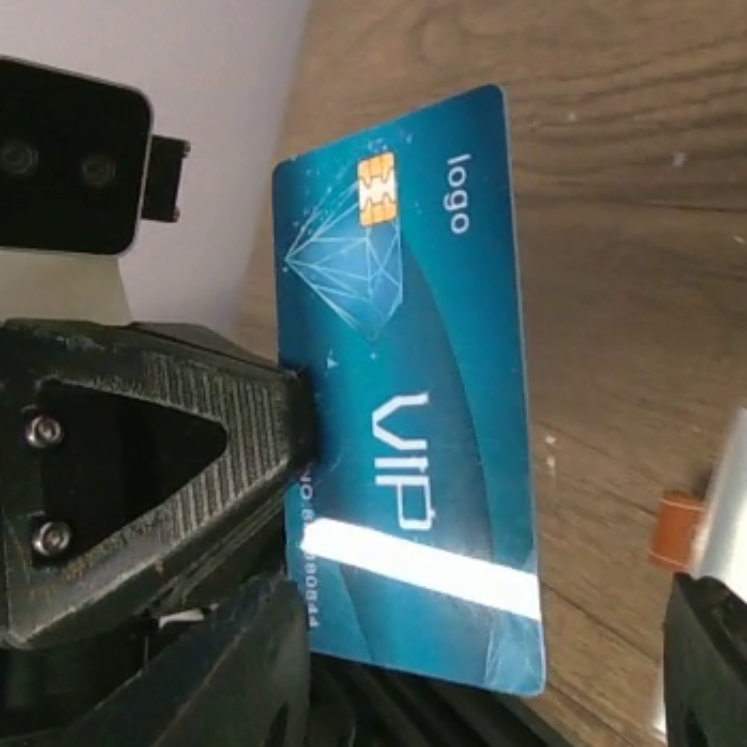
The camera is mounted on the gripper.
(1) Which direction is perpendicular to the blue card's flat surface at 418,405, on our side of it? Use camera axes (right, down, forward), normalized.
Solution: [-0.72, 0.02, -0.70]
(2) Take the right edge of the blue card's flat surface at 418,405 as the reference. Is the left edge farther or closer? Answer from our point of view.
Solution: farther
